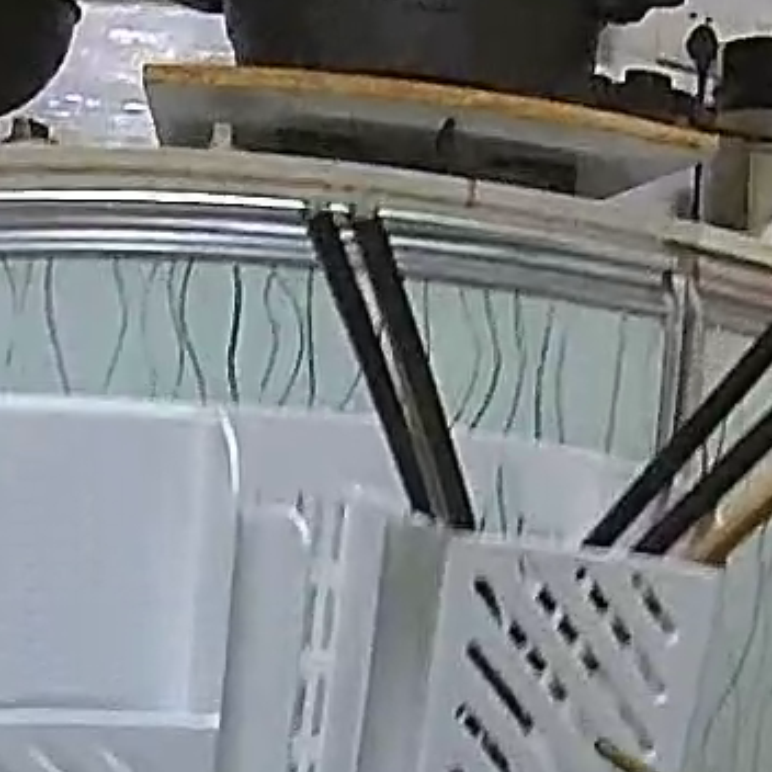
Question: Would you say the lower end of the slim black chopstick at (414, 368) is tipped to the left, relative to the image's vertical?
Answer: No.

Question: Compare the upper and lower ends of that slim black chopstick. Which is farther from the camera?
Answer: The lower end.

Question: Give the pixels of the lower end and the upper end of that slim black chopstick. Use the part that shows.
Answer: (462, 531) and (360, 209)

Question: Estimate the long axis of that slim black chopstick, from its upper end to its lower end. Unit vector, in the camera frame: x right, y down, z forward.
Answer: [0.25, 0.86, 0.44]

